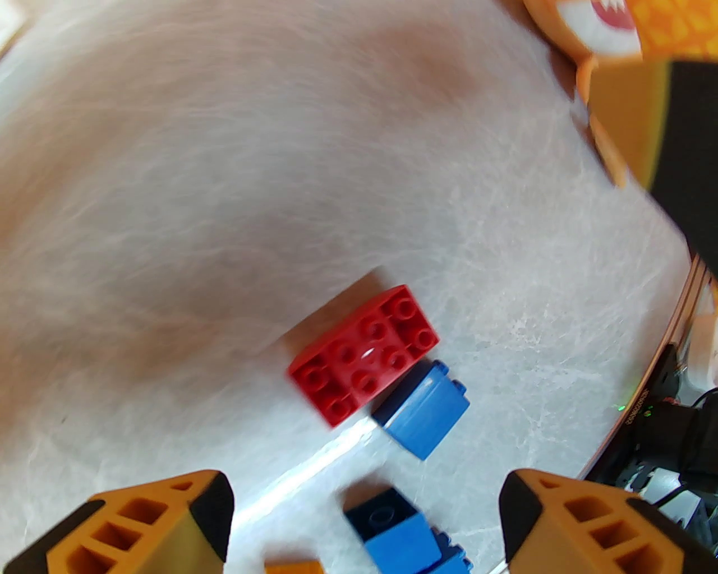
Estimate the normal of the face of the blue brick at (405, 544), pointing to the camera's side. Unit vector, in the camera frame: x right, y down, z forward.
x=0.33, y=-0.05, z=-0.94

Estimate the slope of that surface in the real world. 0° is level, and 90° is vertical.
1°.

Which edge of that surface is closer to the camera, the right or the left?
Left.

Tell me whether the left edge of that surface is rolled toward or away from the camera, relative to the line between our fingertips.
Toward.

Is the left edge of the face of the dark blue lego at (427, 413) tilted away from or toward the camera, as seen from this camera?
Toward.

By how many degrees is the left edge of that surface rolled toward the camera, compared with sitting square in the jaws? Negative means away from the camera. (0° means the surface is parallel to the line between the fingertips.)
16

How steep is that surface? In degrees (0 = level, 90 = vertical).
1°.

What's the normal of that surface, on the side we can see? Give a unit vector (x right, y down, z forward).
x=0.33, y=-0.05, z=-0.94

